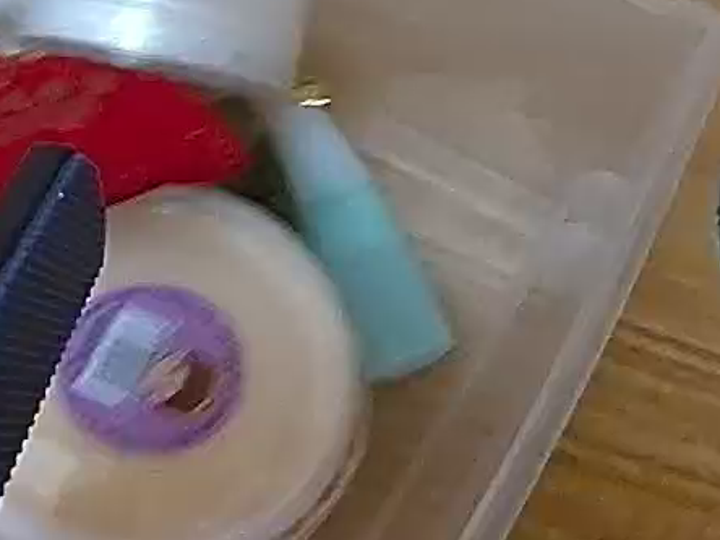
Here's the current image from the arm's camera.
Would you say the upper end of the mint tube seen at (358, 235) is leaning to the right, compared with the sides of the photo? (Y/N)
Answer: N
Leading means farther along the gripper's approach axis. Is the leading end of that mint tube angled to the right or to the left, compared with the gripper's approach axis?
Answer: left
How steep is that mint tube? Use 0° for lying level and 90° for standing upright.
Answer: 1 deg
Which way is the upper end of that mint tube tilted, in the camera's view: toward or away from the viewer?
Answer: away
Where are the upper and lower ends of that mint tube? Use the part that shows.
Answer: (285, 103) and (434, 365)
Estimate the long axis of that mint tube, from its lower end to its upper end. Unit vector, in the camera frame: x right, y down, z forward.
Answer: x=-0.45, y=-0.82, z=0.36
